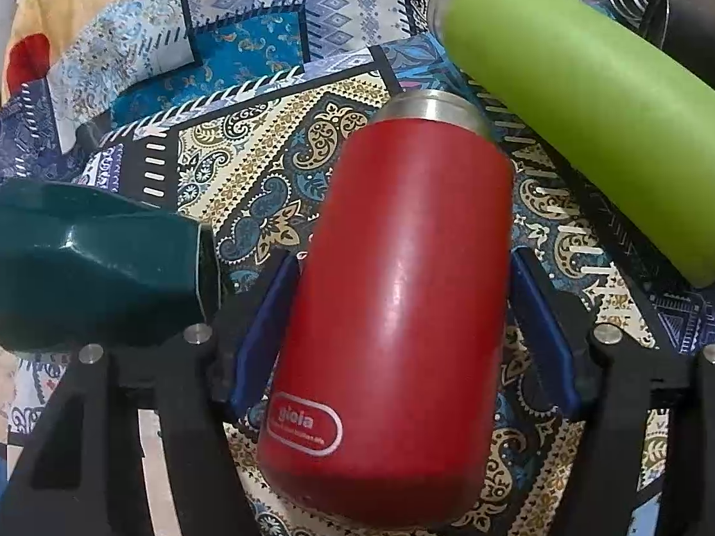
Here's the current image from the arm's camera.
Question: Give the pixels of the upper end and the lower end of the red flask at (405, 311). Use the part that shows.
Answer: (446, 92) and (358, 523)

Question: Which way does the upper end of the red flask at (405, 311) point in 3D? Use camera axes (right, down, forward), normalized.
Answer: x=0.24, y=-0.92, z=0.30

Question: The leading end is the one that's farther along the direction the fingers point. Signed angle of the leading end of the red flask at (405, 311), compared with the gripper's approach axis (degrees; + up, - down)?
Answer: 39

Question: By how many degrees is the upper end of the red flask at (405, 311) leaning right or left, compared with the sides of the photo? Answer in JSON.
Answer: {"direction": "right", "degrees": 11}

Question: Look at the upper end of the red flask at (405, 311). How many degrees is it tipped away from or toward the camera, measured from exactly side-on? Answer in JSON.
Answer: {"direction": "away", "degrees": 18}

